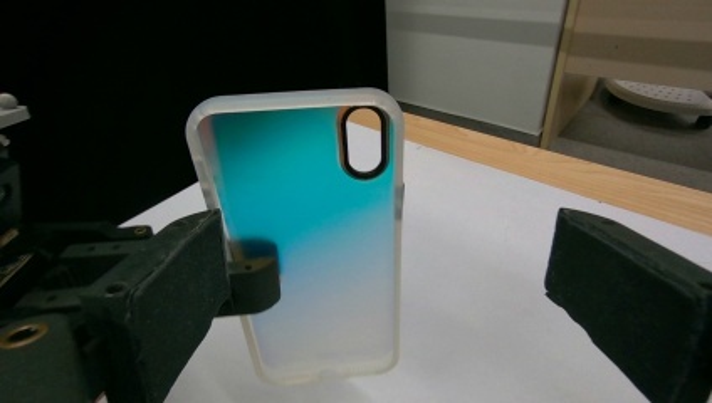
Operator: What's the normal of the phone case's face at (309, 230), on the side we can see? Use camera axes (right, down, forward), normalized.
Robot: x=0.07, y=0.47, z=-0.88
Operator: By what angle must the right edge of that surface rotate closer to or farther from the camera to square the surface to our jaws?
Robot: Turn it 4 degrees closer to the camera
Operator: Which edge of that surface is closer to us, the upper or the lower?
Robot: Upper
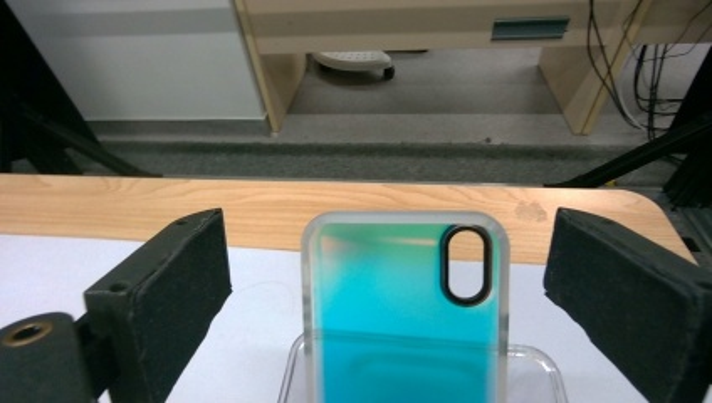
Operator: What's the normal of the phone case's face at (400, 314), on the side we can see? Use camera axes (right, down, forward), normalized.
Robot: x=-0.08, y=0.12, z=-0.99
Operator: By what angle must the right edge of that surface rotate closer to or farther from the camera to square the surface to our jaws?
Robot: Turn it 5 degrees farther from the camera
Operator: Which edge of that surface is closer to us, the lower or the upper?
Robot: Upper
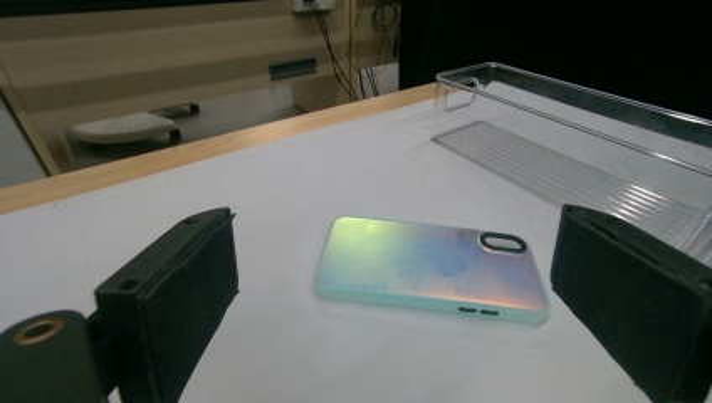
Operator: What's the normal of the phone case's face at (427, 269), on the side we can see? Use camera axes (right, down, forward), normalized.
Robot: x=0.00, y=-0.81, z=-0.59
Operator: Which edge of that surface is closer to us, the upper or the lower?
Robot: Lower
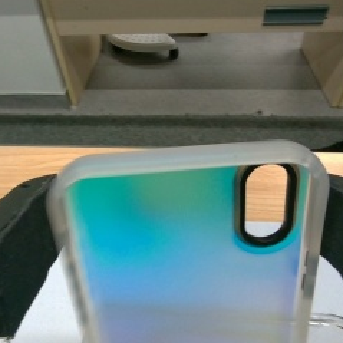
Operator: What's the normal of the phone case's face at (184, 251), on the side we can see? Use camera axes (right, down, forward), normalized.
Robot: x=0.02, y=0.36, z=-0.93
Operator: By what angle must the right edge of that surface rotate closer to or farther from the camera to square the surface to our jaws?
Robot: Turn it 1 degree farther from the camera
